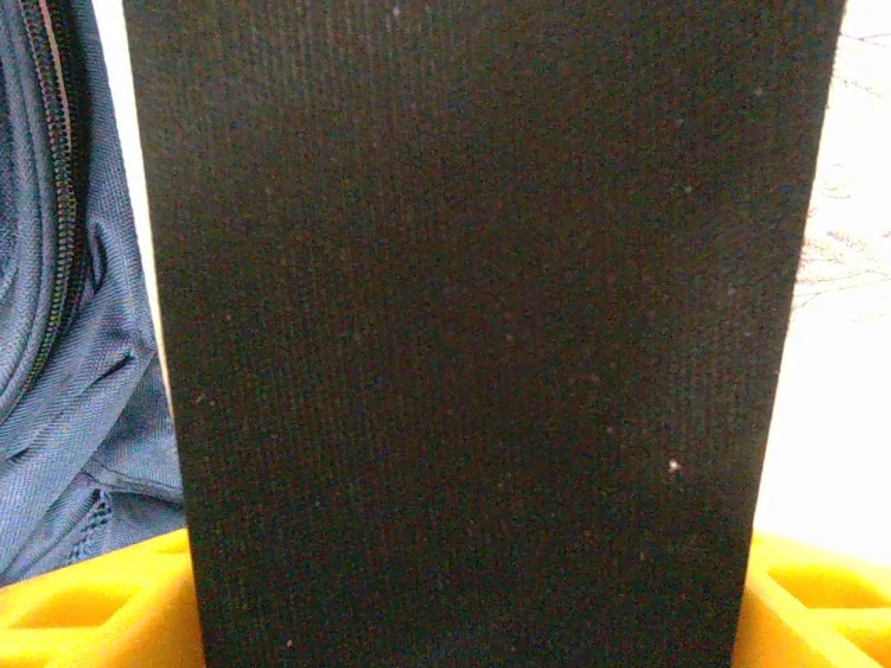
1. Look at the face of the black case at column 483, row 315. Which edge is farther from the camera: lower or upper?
Lower
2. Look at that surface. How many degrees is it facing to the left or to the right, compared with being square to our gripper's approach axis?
Left by 1°
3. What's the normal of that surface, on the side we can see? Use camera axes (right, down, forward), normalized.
x=-0.02, y=0.21, z=-0.98
